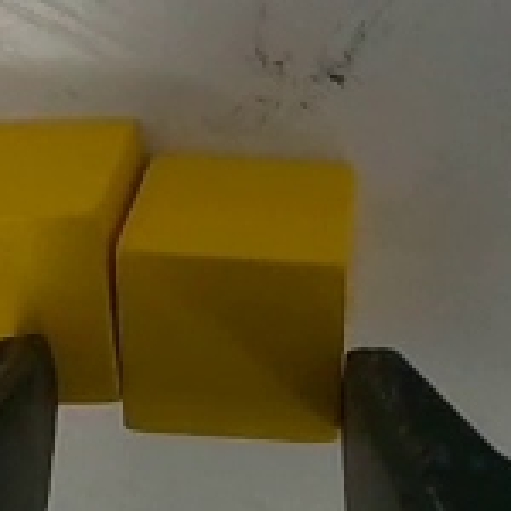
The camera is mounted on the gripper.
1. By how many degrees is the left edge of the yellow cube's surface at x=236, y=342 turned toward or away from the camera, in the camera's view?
Away by 6°
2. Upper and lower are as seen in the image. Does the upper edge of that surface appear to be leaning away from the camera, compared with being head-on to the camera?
Nope
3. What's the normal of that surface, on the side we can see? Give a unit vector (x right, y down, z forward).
(-0.08, 0.47, -0.88)
